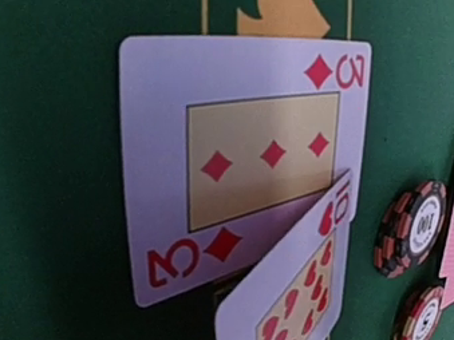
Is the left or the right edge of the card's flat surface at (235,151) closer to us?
Left.

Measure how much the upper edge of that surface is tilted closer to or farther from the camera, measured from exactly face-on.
Closer by 16 deg.

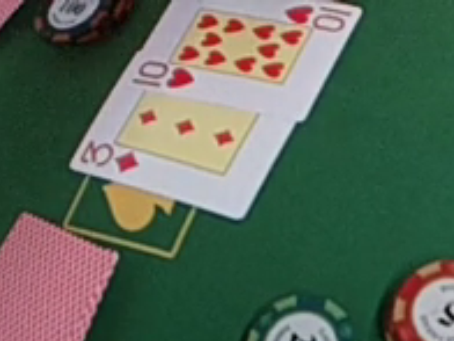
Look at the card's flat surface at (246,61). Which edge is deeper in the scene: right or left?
Left.

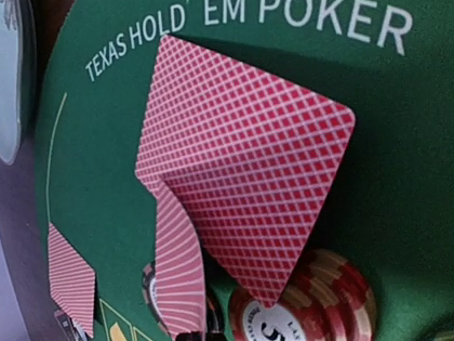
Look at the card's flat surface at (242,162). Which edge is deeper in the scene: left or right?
Left.

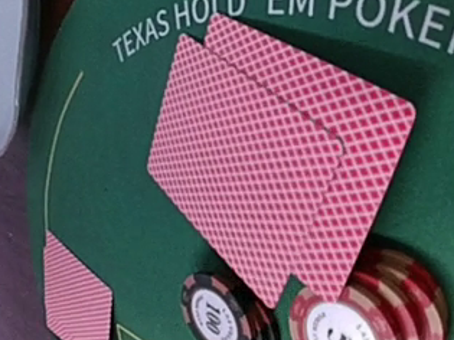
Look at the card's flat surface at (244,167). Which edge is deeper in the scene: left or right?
Left.

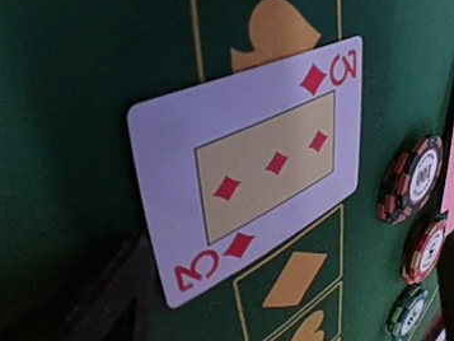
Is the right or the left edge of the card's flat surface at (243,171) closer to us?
Left.

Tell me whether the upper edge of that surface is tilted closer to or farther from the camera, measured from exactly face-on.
Closer.

